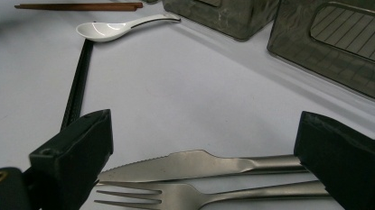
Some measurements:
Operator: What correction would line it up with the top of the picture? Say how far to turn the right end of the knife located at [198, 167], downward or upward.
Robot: Turn it 3 degrees down
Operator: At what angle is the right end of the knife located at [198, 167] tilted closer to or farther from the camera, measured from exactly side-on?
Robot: 4 degrees closer
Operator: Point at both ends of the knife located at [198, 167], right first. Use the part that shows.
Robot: [304, 161] and [98, 171]
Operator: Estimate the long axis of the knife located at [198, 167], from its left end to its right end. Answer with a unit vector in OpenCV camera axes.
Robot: x=0.99, y=-0.08, z=-0.08
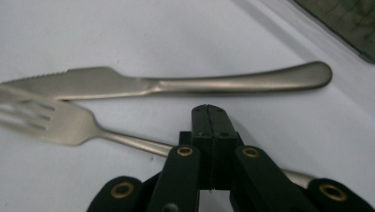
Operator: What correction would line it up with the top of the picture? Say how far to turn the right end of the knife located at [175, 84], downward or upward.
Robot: Turn it 1 degree down
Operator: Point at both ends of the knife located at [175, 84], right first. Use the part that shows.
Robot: [331, 82] and [4, 86]
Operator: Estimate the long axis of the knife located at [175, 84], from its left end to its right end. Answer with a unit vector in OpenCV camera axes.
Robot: x=1.00, y=-0.01, z=-0.01
